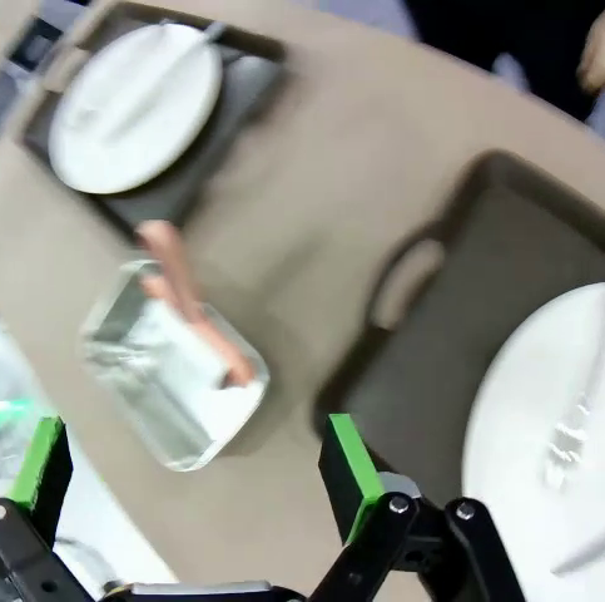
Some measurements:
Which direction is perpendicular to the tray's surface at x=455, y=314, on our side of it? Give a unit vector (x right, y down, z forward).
[-0.32, -0.20, -0.93]
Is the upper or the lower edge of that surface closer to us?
lower
